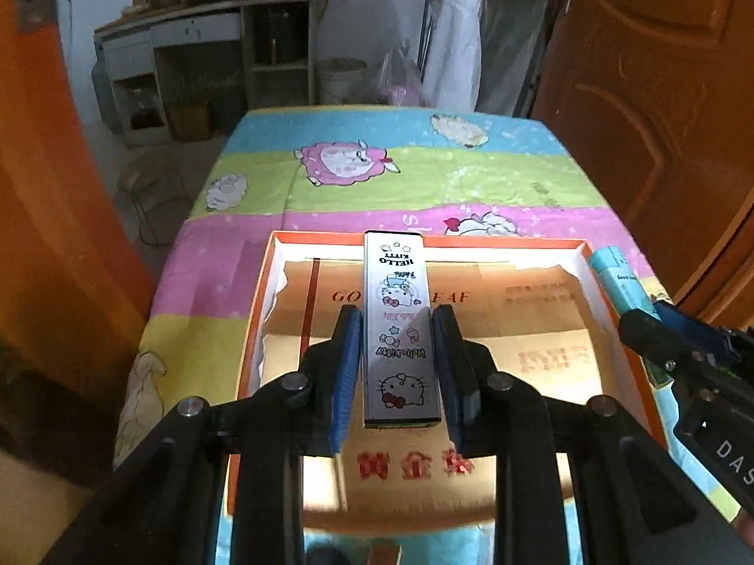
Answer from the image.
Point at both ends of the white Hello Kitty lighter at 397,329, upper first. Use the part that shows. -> 392,229 and 402,428
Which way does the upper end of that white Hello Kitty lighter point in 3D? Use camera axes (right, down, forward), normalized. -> [-0.01, -0.86, 0.50]
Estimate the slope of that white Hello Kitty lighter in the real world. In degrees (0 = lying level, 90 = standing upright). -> 7°
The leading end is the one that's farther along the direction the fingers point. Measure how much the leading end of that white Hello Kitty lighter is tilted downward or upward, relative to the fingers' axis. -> 35° up
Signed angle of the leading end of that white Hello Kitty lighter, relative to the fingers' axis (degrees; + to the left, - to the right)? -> 3
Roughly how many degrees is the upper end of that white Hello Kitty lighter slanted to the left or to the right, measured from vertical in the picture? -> 3° left
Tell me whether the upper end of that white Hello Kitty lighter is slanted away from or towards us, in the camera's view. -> away
